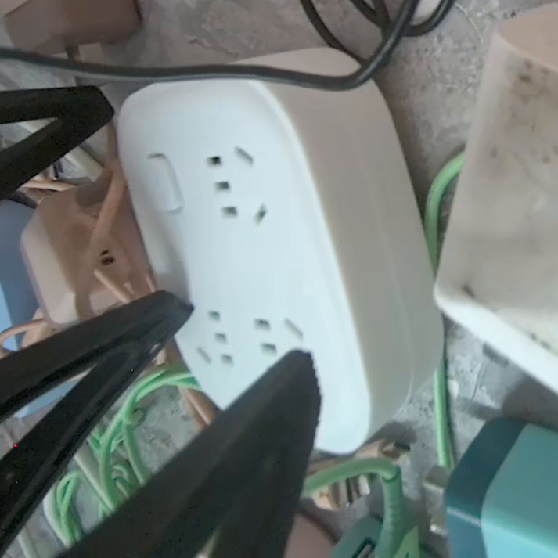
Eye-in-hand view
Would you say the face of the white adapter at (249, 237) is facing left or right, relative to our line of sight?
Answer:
Left.
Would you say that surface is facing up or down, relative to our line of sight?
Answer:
Down.
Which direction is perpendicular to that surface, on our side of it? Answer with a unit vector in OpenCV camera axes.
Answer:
[-0.77, 0.43, -0.47]
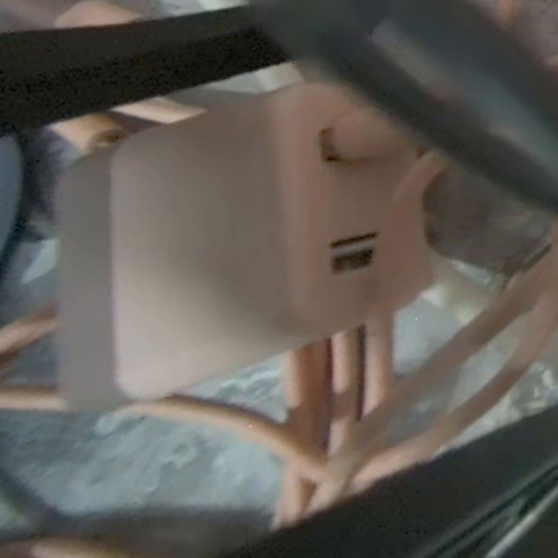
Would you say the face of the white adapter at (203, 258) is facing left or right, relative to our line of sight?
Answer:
Left.
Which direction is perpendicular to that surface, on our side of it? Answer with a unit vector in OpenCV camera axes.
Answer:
[-0.71, 0.10, -0.69]
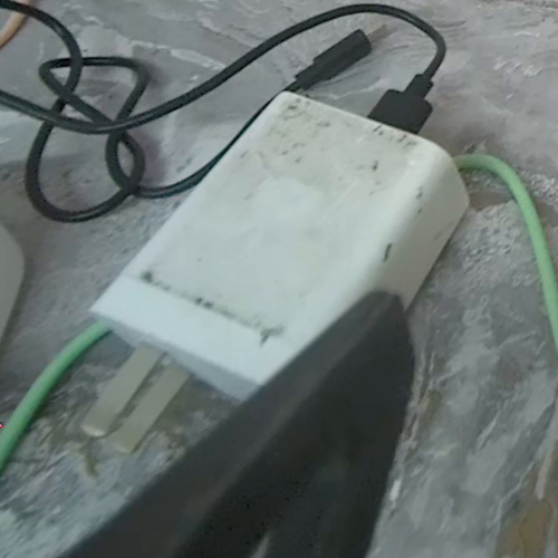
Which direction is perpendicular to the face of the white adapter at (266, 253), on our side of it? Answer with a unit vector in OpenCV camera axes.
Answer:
[-0.38, -0.44, -0.81]
